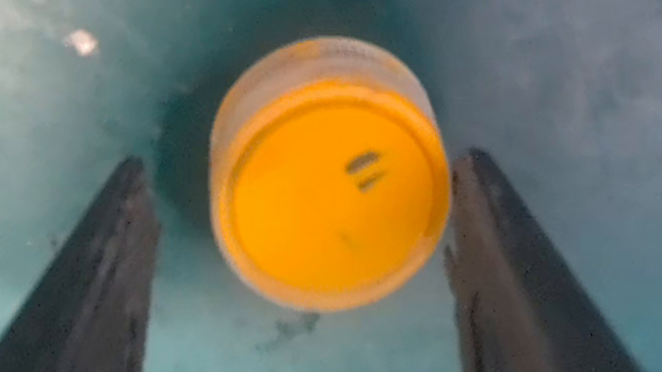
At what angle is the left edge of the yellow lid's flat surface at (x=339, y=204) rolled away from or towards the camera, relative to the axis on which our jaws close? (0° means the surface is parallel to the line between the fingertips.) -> Towards by 4°
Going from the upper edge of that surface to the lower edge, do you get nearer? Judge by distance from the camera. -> No
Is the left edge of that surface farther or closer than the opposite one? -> Closer
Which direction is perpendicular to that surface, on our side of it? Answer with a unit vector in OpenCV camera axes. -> x=0.12, y=0.61, z=-0.78
